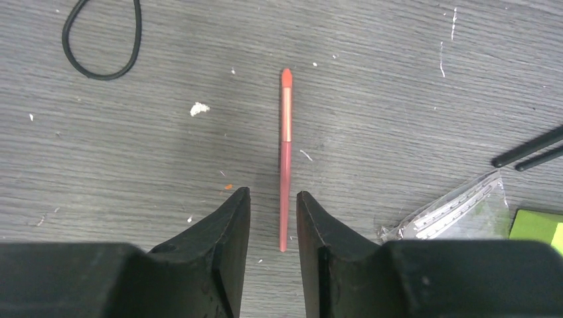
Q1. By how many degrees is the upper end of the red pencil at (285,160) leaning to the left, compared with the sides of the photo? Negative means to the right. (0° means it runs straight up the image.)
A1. -1

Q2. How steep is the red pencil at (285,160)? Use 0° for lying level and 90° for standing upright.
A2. 0°.

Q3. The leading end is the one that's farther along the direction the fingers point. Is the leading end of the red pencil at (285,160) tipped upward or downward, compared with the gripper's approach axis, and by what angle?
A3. 50° upward.

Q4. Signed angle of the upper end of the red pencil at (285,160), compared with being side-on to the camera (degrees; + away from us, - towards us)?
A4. -11

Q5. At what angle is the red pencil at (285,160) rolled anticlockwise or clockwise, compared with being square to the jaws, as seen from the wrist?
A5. 1° clockwise.

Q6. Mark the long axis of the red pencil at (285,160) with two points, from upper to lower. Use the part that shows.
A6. (287,69) and (283,251)

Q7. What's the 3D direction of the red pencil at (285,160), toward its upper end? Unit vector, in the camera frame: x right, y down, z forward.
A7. x=0.02, y=-0.99, z=-0.17

